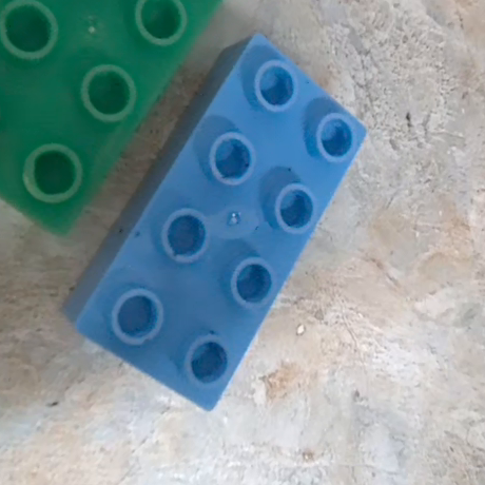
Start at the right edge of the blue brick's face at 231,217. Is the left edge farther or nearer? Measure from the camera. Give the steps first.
Normal (right, down, forward): [0.36, 0.09, -0.93]
Result: Nearer.
